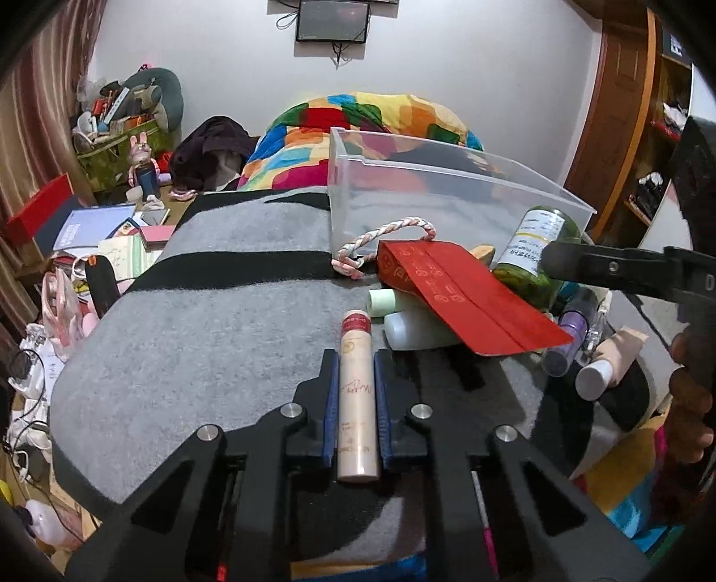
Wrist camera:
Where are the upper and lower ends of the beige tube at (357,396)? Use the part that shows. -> (357,309) and (356,482)
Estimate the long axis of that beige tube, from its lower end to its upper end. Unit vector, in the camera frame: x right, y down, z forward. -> x=0.00, y=-0.58, z=0.81
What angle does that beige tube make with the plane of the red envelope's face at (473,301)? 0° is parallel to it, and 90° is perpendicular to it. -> 6°.
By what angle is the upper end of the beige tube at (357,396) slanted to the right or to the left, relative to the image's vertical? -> 0°.
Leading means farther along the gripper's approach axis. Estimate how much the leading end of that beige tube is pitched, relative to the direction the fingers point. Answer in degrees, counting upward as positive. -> 20
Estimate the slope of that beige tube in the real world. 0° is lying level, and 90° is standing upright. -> 5°.
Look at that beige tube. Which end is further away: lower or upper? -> The upper end.
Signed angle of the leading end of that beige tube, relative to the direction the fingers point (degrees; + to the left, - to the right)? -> -1
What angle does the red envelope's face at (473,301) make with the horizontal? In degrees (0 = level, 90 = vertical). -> 11°.
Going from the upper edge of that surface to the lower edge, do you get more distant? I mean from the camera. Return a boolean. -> False
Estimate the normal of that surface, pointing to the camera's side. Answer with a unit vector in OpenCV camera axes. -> x=0.04, y=-0.86, z=-0.50
